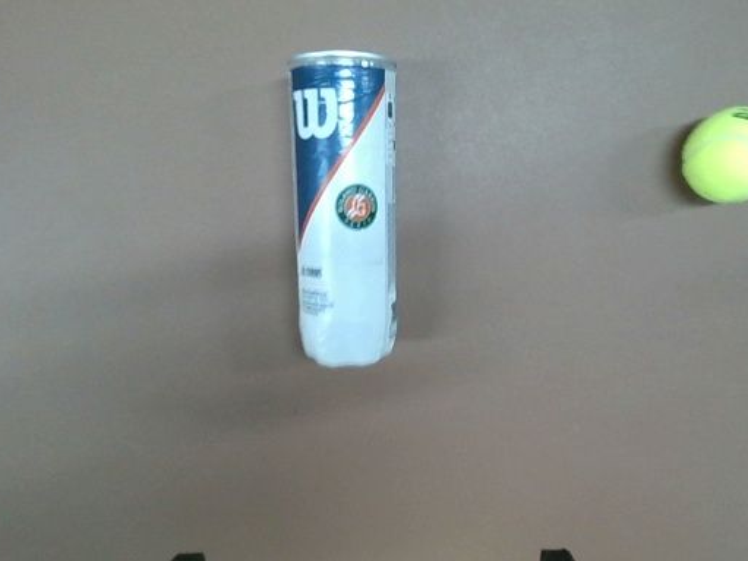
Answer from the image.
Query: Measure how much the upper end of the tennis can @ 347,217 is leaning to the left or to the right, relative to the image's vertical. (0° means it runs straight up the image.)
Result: 0 deg
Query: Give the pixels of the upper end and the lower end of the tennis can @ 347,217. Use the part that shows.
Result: 346,50 and 347,365
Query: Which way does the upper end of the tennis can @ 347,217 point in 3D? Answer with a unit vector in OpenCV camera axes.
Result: [0.01, -0.99, -0.17]
